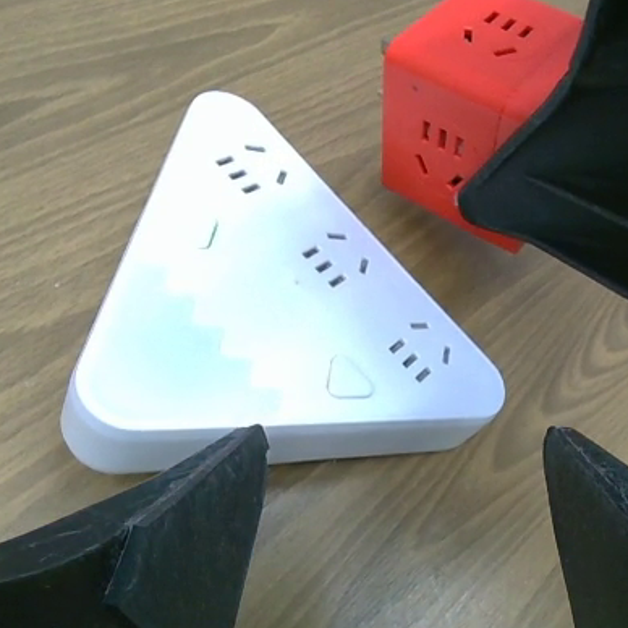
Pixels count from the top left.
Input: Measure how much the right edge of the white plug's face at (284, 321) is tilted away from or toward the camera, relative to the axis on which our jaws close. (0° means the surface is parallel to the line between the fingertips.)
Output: away from the camera by 29 deg
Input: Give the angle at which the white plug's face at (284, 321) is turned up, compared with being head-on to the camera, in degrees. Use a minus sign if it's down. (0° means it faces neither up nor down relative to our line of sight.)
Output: 33
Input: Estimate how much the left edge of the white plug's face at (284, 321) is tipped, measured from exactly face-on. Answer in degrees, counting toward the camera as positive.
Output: 21
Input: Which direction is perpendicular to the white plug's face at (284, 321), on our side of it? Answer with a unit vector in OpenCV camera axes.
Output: [0.34, -0.52, -0.78]
